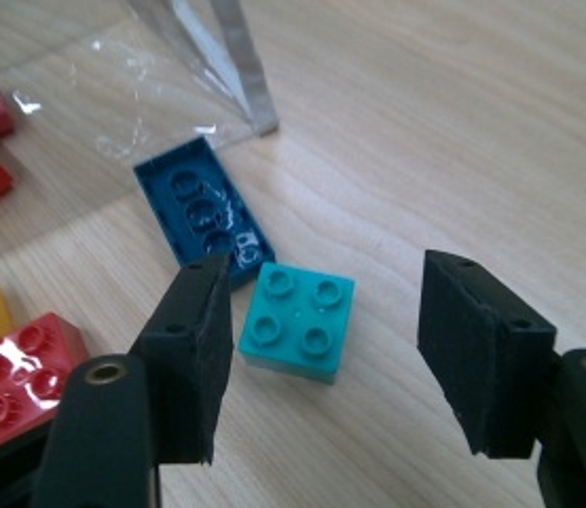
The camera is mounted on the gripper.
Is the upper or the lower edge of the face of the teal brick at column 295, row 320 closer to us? lower
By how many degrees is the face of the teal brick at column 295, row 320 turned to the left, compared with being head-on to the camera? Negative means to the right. 0
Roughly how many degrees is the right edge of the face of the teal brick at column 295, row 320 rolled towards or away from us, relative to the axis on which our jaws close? towards by 1 degree
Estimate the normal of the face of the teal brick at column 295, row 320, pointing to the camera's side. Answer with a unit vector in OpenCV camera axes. [-0.01, -0.40, -0.92]
